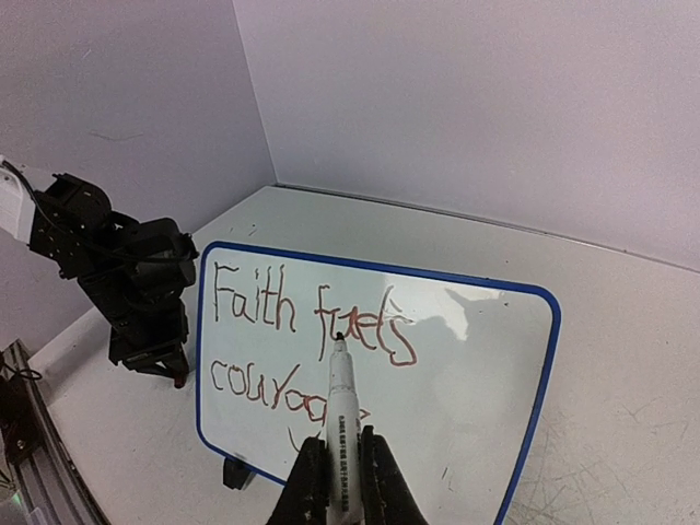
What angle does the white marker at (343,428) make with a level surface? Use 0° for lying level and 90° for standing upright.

13°

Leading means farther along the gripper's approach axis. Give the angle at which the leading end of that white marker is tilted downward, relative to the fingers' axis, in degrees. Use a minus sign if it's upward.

4

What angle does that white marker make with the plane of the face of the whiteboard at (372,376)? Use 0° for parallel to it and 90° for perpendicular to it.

59°

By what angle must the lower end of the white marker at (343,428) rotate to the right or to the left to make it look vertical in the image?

Turn it left by 1°

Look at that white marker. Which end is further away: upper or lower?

Upper

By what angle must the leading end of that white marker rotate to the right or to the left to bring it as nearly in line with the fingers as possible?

0°

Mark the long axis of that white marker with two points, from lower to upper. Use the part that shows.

(345,524) and (341,332)

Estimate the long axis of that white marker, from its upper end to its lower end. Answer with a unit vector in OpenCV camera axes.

[0.03, 0.38, -0.92]

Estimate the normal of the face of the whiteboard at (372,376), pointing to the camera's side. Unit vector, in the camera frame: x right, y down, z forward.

[-0.40, 0.07, -0.91]

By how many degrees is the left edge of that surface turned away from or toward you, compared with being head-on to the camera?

Away by 22°

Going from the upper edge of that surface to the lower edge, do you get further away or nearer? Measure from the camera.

Further away

